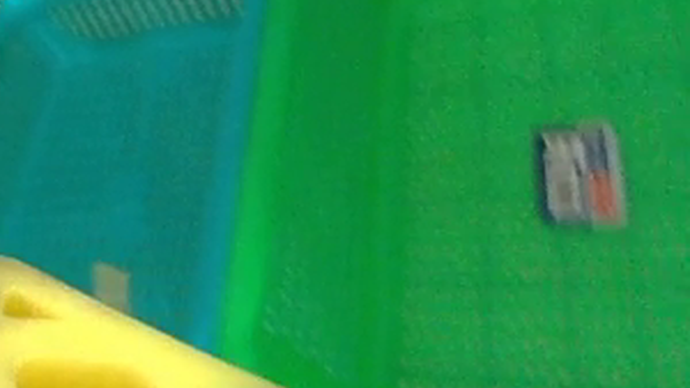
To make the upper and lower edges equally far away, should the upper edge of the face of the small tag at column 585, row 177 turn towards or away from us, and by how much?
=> Turn it towards us by 31 degrees.
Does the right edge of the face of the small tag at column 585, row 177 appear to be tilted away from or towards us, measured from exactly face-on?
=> Towards.
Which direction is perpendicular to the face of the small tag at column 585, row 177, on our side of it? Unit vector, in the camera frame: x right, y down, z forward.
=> [-0.35, -0.48, -0.80]
